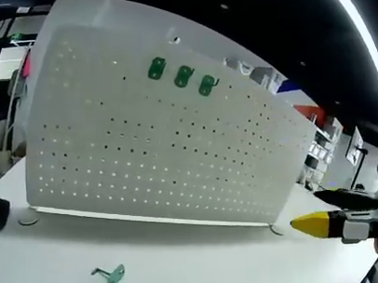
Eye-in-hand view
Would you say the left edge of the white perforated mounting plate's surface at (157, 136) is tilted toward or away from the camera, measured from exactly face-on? toward
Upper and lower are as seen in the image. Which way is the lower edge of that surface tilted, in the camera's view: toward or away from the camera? away
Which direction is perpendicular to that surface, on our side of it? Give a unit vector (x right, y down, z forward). [0.34, 0.22, -0.91]
